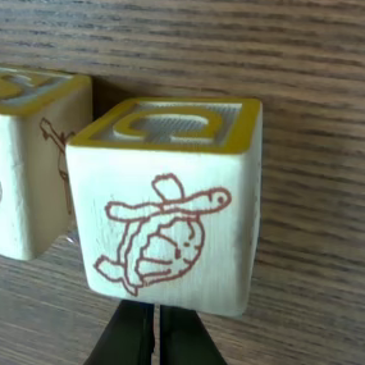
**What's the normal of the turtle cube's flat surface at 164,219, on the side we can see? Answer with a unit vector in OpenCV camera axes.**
x=-0.18, y=0.44, z=-0.88

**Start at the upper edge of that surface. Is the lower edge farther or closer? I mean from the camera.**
Farther

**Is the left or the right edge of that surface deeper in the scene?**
The left edge

